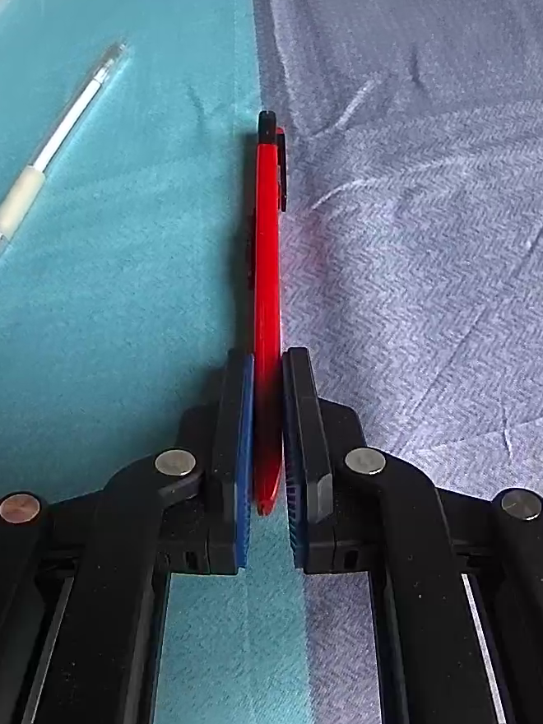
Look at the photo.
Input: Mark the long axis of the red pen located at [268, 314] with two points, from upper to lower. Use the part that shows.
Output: [269, 111] and [266, 515]
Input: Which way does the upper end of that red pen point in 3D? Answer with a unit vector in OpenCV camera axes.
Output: x=0.00, y=-0.93, z=0.38
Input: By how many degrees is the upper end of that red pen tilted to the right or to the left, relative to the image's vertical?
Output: 0 degrees
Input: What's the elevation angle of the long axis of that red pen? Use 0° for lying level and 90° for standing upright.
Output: 2 degrees
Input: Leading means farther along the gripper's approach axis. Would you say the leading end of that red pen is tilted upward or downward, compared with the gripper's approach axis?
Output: Upward
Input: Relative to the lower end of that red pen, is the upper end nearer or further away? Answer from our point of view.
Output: Further away
